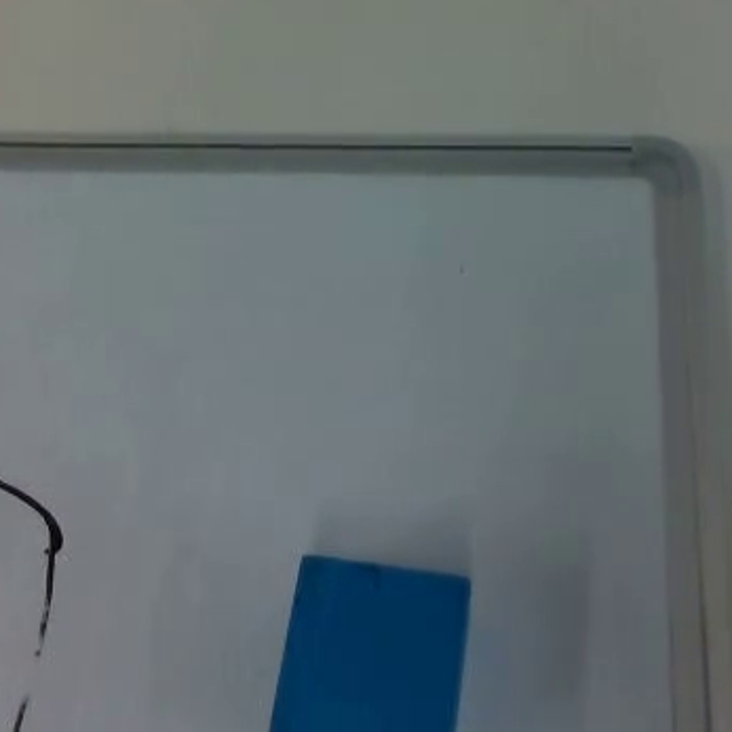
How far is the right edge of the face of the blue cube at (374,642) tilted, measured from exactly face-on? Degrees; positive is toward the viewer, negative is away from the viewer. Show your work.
Normal (right, down, forward): [-0.06, -0.38, -0.92]
Result: 3
